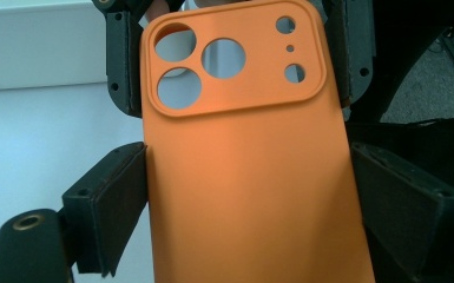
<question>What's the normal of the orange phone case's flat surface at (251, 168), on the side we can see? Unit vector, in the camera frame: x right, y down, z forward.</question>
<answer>(-0.03, -0.17, -0.98)</answer>
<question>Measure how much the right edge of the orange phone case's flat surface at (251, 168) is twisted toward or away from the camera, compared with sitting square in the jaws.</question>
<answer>3° toward.</answer>
